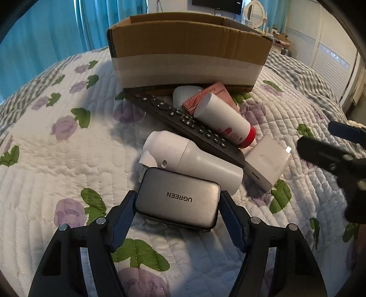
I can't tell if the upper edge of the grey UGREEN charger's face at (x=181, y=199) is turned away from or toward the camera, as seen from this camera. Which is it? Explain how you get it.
Normal (right, down, forward): x=0.09, y=-0.55, z=-0.83
Result: Away
